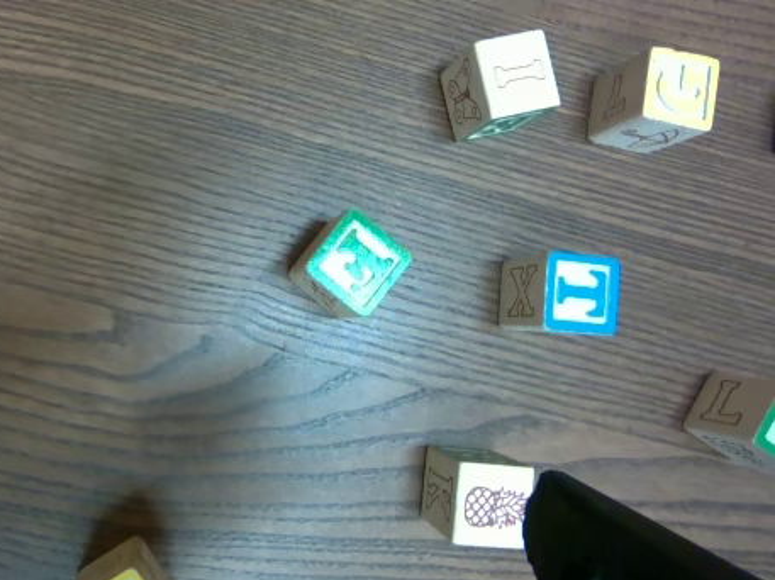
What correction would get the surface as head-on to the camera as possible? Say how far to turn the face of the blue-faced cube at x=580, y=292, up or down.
turn it down by 5 degrees

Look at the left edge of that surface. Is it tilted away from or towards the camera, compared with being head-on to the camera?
towards

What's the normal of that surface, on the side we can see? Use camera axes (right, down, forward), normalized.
x=0.35, y=-0.08, z=-0.93

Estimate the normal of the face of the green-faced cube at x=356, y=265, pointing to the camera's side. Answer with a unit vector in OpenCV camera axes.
x=0.33, y=-0.06, z=-0.94

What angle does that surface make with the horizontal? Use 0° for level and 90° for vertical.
2 degrees

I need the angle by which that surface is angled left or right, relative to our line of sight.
right by 16 degrees

